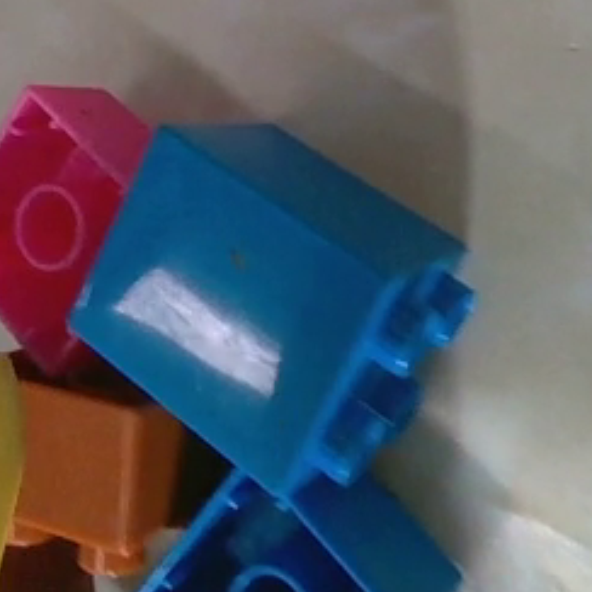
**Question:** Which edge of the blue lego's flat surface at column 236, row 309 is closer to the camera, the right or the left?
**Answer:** Right

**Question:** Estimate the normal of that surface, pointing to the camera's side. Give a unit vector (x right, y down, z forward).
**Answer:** [-0.40, 0.11, -0.91]

